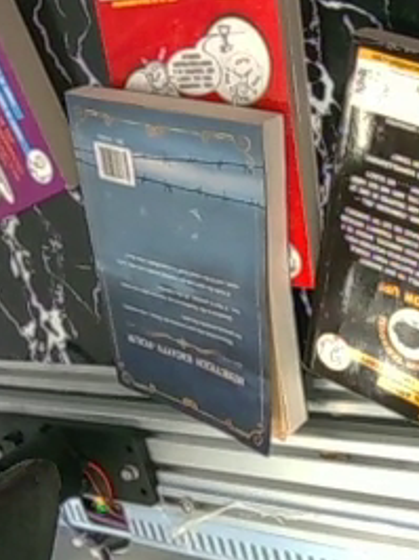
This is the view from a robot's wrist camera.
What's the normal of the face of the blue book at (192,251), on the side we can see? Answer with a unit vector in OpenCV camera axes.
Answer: (-0.63, 0.39, -0.67)
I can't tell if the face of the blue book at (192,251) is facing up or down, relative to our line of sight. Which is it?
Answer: Down
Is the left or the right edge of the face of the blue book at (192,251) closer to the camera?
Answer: The right edge
